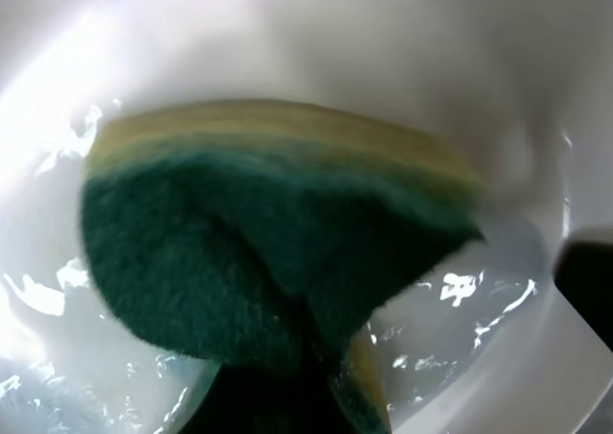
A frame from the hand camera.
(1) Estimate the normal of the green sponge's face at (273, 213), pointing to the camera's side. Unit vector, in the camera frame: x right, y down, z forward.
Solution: [0.23, 0.18, -0.96]
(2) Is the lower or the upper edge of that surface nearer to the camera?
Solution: the upper edge
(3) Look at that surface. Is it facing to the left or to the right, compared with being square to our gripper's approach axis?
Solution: to the right
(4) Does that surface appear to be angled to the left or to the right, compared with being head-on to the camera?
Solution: to the right
